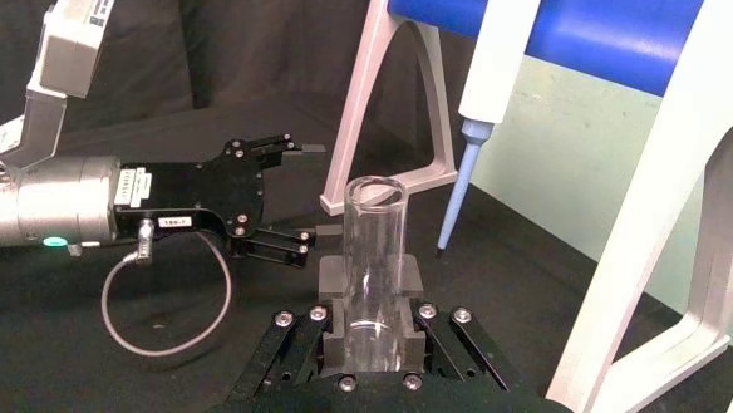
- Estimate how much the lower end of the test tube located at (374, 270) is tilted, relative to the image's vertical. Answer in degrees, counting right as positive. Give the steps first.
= Ends: lower (372, 373); upper (377, 176)
Result: -1
